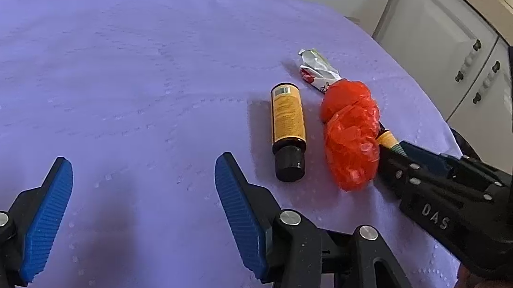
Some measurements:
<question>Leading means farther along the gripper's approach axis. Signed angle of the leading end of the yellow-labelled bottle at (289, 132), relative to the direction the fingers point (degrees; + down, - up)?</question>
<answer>-35</answer>
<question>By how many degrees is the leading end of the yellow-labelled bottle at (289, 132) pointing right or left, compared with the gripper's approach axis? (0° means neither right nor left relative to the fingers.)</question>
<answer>Right by 18°.</answer>
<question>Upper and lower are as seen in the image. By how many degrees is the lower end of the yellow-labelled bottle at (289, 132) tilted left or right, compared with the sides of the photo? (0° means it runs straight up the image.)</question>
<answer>Right by 2°.</answer>
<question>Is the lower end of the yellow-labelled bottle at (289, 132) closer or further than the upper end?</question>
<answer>Closer.</answer>
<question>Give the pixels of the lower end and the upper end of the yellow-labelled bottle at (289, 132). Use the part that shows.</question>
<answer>(289, 182) and (285, 82)</answer>
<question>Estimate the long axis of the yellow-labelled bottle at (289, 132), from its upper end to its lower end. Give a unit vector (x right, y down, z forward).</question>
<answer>x=-0.03, y=0.85, z=-0.53</answer>
